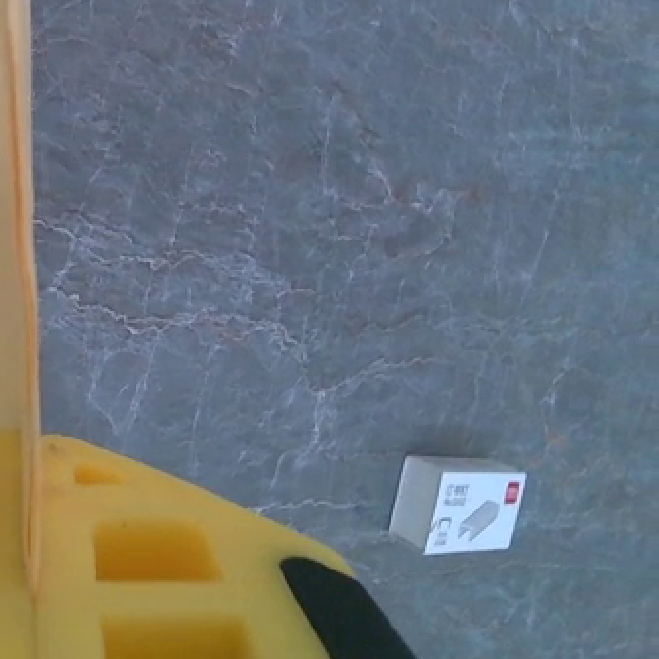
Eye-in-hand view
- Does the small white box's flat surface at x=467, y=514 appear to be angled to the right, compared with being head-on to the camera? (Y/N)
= Y
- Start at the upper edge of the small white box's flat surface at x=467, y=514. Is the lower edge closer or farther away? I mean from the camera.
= farther away
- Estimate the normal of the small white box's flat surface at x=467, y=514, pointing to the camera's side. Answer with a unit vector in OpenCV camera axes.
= x=0.74, y=0.25, z=-0.63
